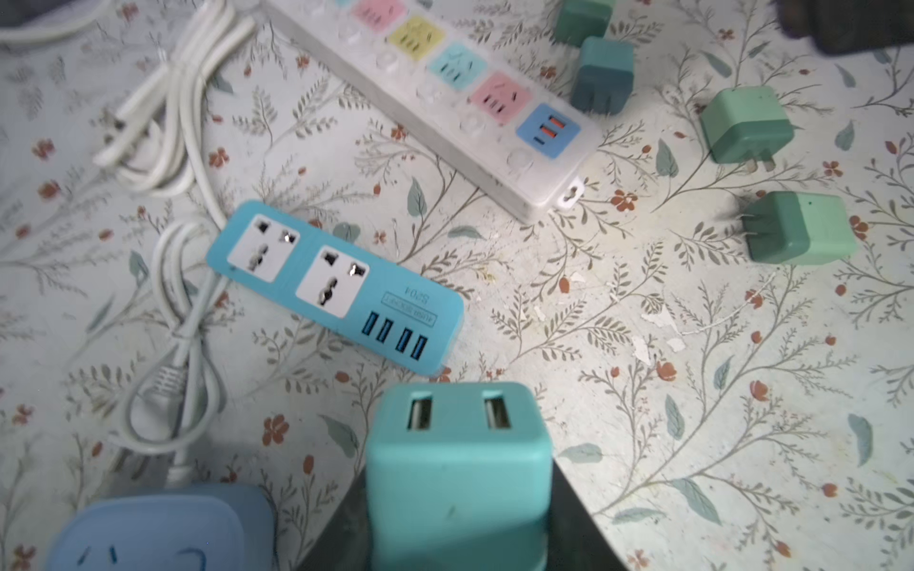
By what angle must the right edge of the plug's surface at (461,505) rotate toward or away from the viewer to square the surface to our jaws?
turn it 1 degree toward the viewer
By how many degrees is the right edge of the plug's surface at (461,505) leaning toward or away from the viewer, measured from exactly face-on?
3 degrees away
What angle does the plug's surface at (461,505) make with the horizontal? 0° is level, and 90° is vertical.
30 degrees
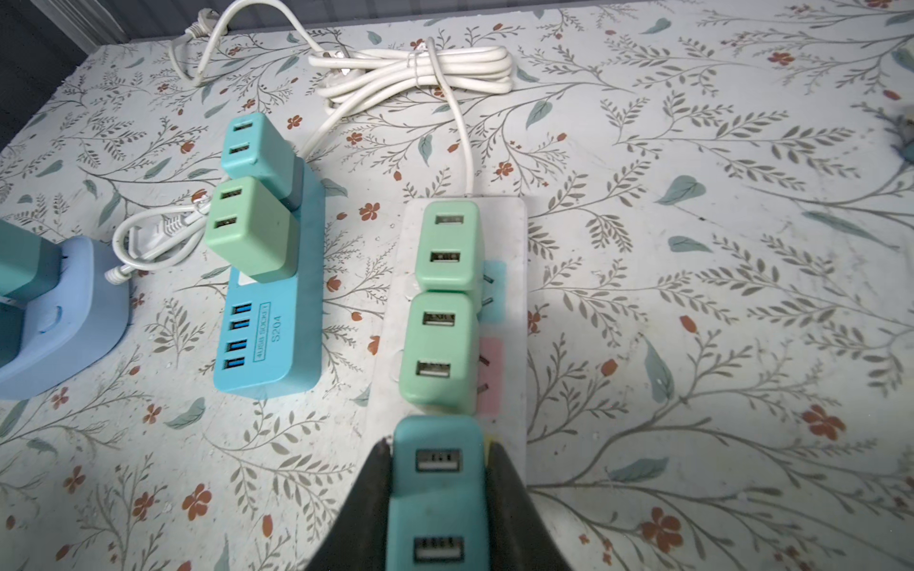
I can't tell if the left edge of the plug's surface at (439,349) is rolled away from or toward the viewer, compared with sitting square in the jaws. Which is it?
away
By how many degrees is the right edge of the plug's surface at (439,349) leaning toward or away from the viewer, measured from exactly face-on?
10 degrees toward
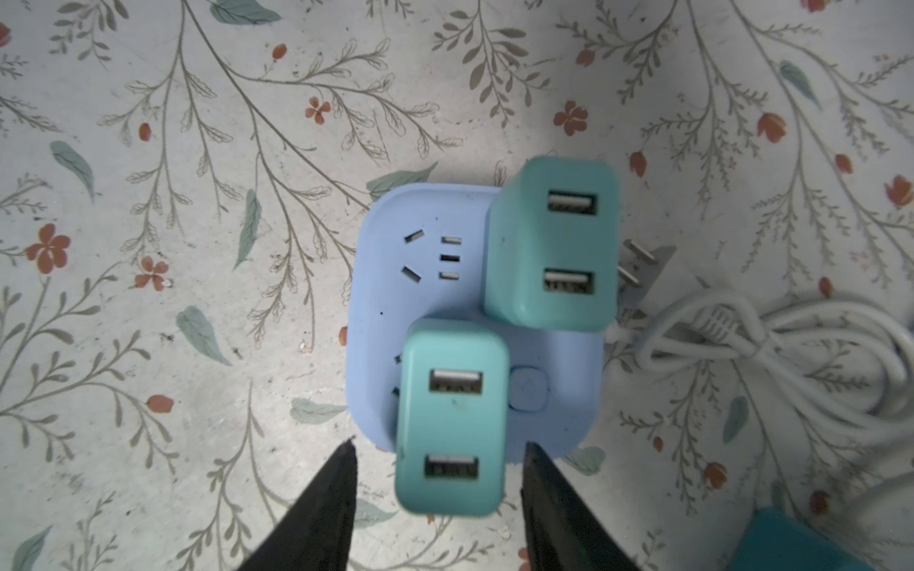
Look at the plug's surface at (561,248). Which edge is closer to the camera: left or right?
left
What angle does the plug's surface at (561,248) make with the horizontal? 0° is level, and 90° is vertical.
2 degrees
